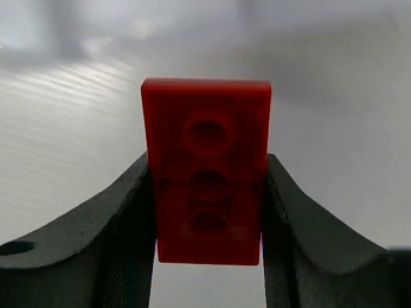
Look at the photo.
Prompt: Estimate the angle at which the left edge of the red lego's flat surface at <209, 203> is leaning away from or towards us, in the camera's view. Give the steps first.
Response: Normal (right, down, forward): x=-0.06, y=0.52, z=-0.85
Result: away by 4°

